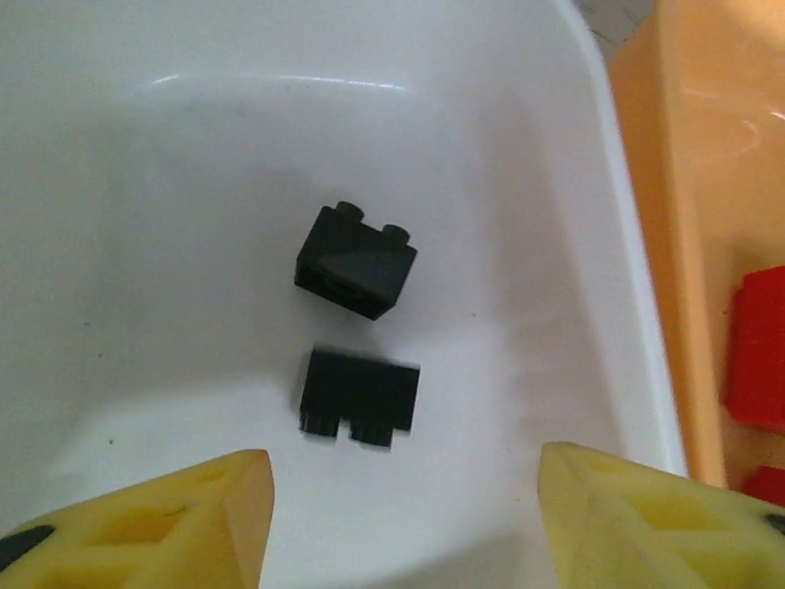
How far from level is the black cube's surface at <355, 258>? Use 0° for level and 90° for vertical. 4 degrees
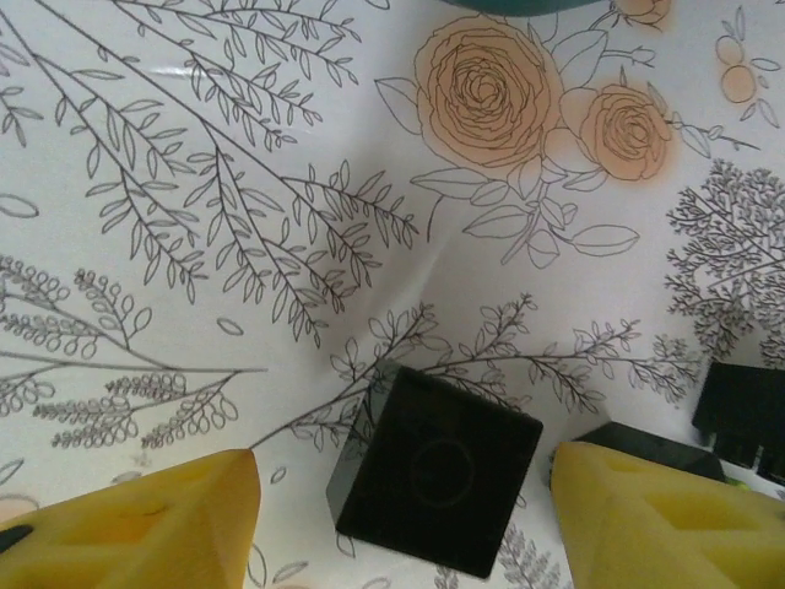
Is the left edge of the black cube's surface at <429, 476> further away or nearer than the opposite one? nearer
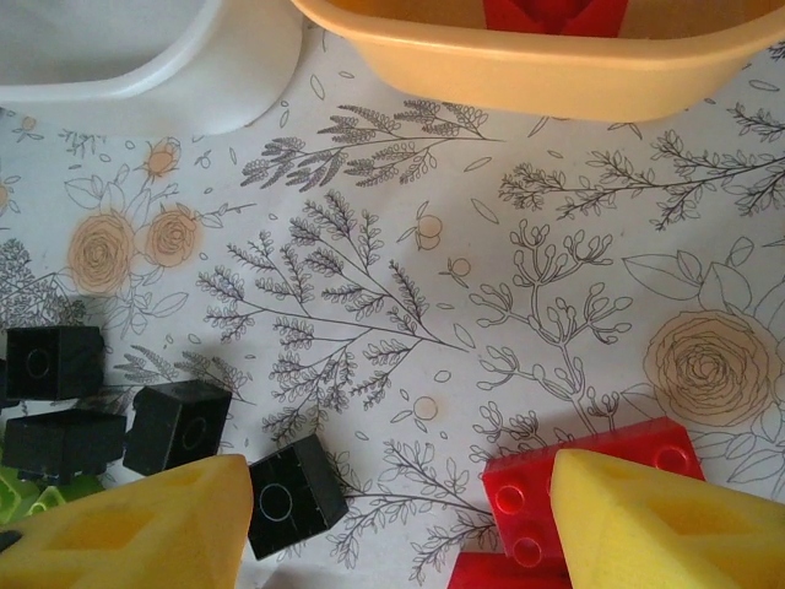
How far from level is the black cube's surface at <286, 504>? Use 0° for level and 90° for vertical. 1 degree
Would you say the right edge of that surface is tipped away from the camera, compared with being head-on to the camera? no
